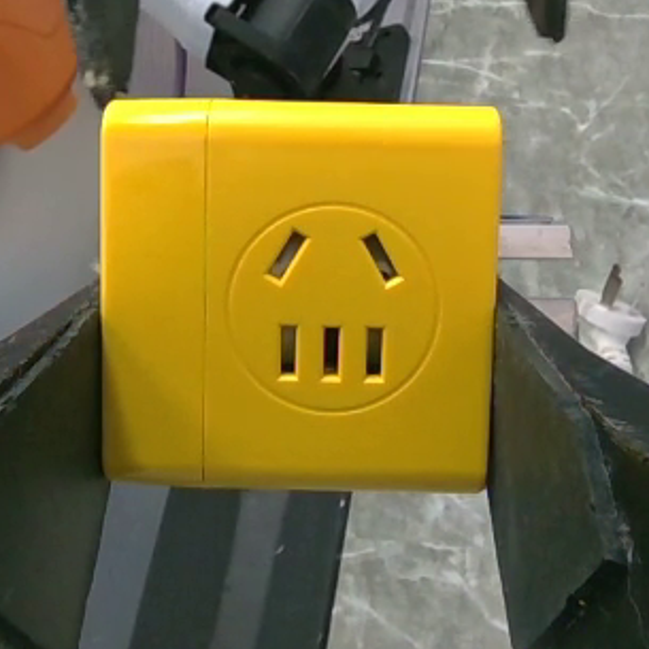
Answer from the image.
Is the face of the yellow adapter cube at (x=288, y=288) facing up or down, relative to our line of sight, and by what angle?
10° down
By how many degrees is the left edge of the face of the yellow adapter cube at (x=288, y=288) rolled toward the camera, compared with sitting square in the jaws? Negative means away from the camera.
1
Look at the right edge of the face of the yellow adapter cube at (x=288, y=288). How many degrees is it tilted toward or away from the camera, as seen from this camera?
2° toward
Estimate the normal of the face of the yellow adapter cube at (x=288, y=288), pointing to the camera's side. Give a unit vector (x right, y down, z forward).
(0.00, 0.21, -0.98)
